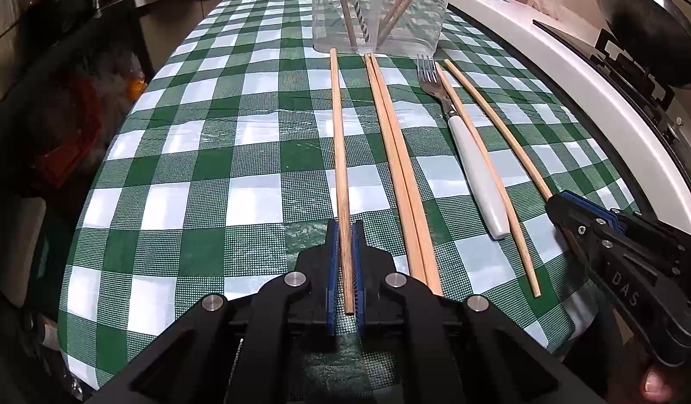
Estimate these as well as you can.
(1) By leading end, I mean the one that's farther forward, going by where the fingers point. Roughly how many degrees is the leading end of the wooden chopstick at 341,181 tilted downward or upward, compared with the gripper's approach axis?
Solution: 31° up.
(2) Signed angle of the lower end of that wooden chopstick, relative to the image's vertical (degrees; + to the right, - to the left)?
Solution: 4
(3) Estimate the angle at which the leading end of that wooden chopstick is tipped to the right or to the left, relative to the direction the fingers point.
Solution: 4° left.
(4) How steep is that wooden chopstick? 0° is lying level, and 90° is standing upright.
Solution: 1°.
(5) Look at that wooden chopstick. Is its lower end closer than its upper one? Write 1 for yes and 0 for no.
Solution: 1
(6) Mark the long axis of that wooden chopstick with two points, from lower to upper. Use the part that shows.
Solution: 350,314 and 333,48
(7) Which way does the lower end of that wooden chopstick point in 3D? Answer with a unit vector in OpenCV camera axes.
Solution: [0.06, 0.82, -0.57]
